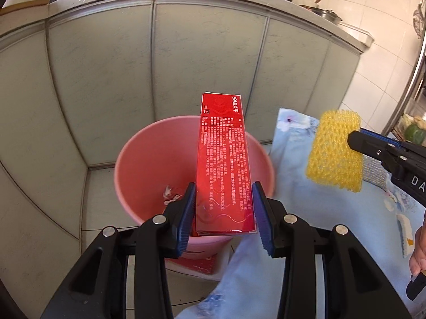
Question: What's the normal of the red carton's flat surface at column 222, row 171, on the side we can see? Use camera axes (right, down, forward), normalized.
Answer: x=0.05, y=-0.50, z=-0.87

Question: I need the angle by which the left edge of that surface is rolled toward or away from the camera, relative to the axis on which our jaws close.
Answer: 5° toward

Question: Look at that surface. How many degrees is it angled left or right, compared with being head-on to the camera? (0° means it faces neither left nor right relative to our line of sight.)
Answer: 6° right

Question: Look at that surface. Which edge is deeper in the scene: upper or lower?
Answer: upper

